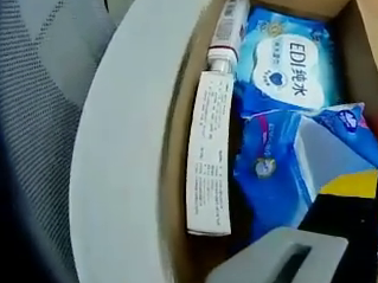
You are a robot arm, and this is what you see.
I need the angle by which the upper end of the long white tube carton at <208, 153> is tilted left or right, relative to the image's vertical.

1 deg right.

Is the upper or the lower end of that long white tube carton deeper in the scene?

Upper.

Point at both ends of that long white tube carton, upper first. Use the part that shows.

<216, 71> and <212, 235>

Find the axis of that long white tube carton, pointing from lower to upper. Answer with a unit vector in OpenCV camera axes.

[0.14, -0.92, 0.35]

